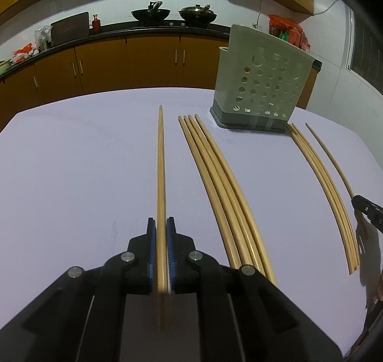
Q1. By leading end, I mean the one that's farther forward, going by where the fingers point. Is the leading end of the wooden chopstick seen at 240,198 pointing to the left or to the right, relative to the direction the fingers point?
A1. to the left

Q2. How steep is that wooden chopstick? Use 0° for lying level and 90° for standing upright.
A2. 1 deg

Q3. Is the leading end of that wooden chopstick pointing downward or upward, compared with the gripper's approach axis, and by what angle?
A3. upward by 35 deg

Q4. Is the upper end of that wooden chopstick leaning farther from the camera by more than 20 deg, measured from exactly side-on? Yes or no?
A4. yes

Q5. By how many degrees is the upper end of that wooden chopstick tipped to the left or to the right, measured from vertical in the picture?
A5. to the left by 24 deg

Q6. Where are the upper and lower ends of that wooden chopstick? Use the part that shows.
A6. 195,114 and 272,286

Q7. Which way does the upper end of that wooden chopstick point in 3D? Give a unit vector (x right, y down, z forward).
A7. [-0.26, -0.76, 0.59]

